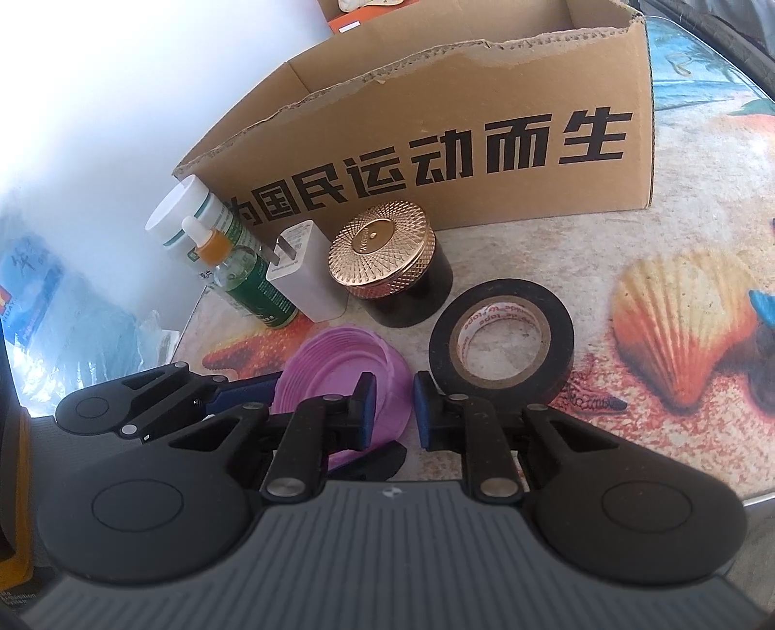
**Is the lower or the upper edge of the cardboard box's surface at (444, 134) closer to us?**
The upper edge.

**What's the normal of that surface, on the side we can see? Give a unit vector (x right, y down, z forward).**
x=-0.22, y=0.88, z=-0.43

